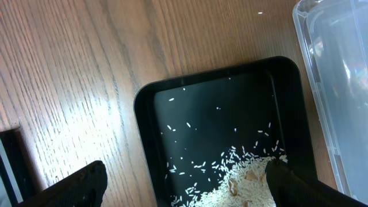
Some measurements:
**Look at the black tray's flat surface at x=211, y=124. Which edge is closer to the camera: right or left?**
Left.

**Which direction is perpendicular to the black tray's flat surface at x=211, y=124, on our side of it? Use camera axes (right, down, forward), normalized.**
(0.08, 0.05, -0.99)

